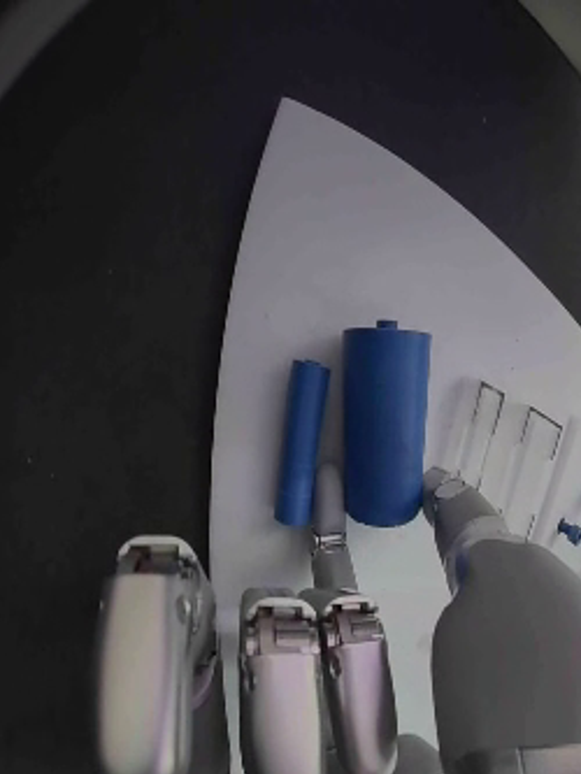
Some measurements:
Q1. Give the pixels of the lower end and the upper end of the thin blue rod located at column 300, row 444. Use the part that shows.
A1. column 292, row 526 and column 312, row 360

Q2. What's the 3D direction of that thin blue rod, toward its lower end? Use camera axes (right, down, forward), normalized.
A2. (-0.16, 0.99, 0.05)

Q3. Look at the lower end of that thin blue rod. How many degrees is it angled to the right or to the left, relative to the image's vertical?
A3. 7 degrees left

